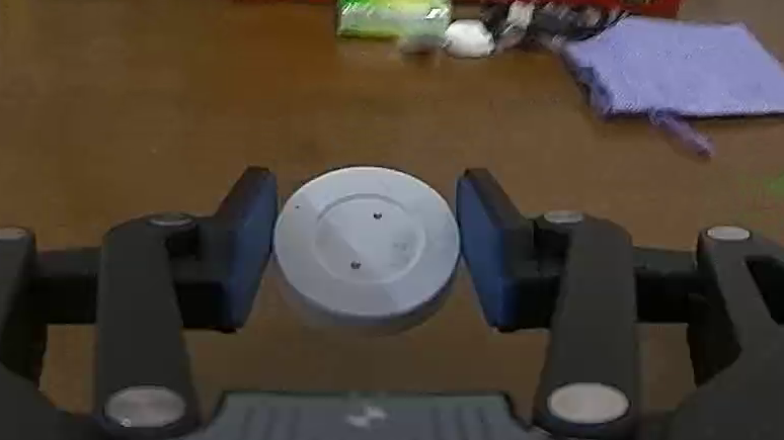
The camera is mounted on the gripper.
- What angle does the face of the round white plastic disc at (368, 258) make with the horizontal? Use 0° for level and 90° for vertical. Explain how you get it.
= Normal (right, down, forward): x=0.01, y=-0.42, z=-0.91
Up: x=0.06, y=-0.77, z=-0.63
Result: 26 degrees.
